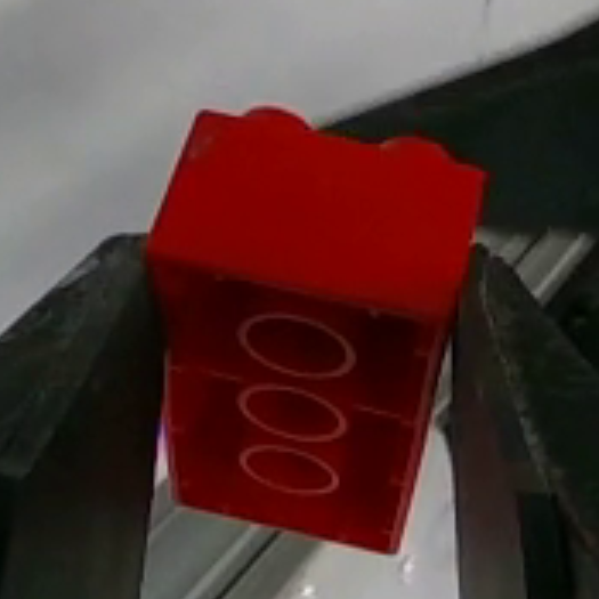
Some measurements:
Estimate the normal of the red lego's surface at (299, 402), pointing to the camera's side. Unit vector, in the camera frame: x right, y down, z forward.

(-0.18, 0.82, -0.54)

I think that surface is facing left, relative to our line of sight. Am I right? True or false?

true

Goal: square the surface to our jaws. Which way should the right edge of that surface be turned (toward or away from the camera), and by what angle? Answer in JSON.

{"turn": "away", "degrees": 8}

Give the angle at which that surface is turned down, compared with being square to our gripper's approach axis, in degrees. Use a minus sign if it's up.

-1

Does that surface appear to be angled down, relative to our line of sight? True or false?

true

